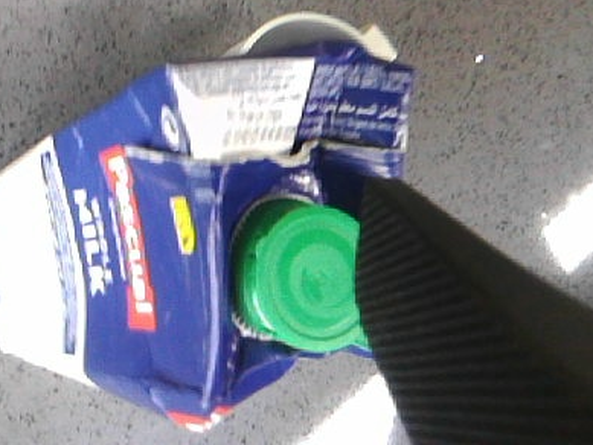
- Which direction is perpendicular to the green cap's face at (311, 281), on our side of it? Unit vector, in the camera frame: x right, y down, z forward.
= [0.45, -0.03, -0.89]
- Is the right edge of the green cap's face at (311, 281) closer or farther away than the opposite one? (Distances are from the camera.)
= farther away
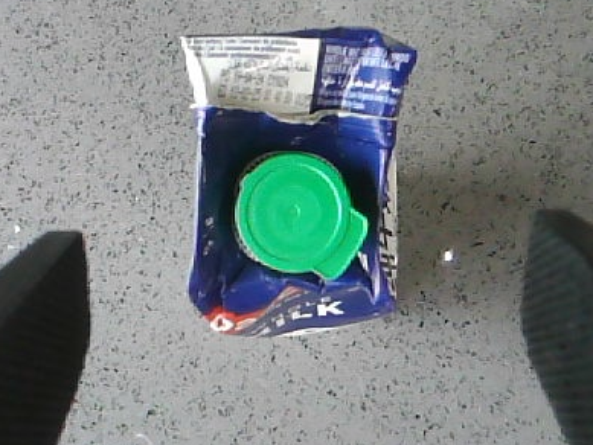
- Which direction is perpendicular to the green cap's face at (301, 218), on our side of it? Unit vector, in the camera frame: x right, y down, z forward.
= [-0.19, -0.05, -0.98]
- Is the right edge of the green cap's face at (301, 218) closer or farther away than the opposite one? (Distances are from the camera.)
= closer
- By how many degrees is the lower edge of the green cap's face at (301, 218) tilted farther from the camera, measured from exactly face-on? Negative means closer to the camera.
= -3
